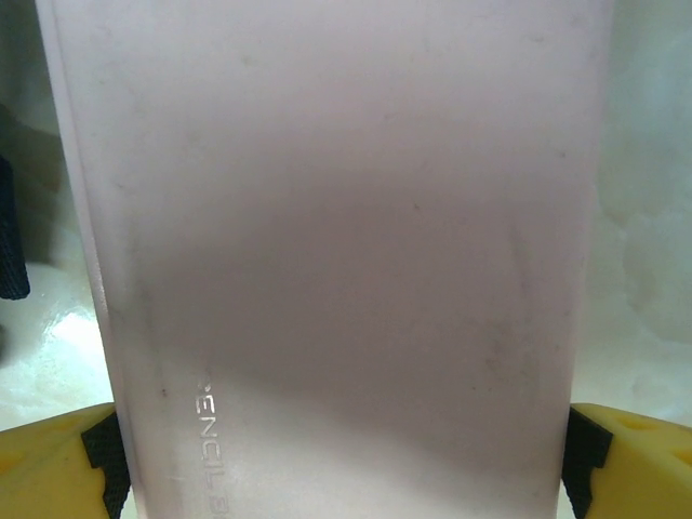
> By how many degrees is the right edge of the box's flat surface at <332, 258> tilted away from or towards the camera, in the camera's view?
1 degree away.
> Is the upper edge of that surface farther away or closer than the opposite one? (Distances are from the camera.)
Closer.
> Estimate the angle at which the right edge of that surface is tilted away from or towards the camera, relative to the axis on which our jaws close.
2 degrees away.
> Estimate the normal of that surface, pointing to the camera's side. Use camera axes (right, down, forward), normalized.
x=0.04, y=0.25, z=-0.97
